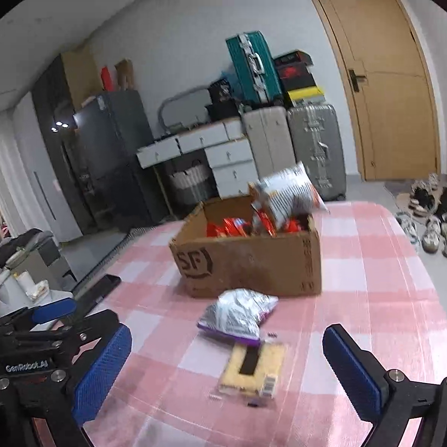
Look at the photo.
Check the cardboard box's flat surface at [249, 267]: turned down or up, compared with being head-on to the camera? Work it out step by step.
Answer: Normal (right, down, forward): (-0.28, 0.46, -0.84)
Result: Down.
